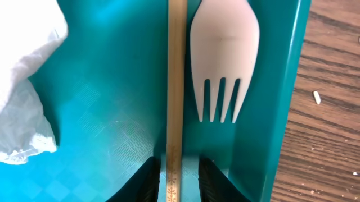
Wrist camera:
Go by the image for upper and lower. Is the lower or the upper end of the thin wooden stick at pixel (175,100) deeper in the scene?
lower

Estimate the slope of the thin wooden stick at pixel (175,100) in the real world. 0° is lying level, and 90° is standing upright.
0°

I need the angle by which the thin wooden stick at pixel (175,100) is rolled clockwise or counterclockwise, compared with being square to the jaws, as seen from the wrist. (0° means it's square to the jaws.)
1° CW

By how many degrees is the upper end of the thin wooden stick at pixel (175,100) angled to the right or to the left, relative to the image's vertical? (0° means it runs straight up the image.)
1° right

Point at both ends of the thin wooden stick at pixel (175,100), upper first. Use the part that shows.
(178,0) and (173,201)

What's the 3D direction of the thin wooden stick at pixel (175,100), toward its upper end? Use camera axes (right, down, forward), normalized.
(0.03, -0.96, -0.28)

